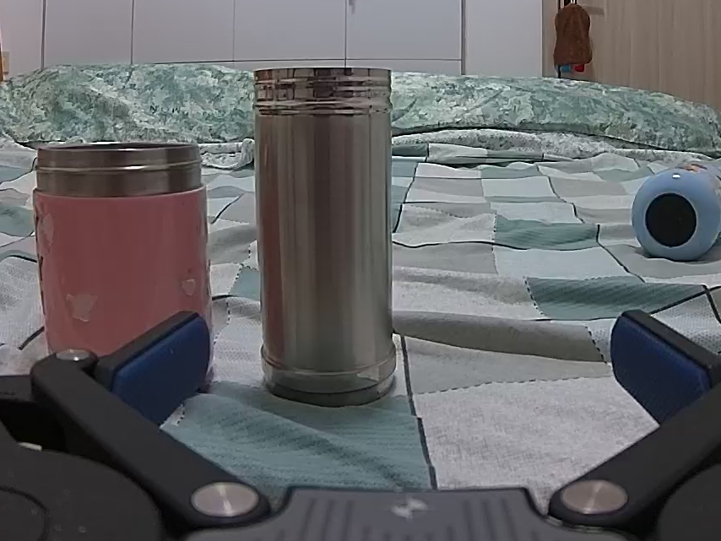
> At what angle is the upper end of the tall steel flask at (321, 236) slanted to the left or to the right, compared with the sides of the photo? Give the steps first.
Ends: upper (315, 66); lower (333, 406)
Result: 3° left
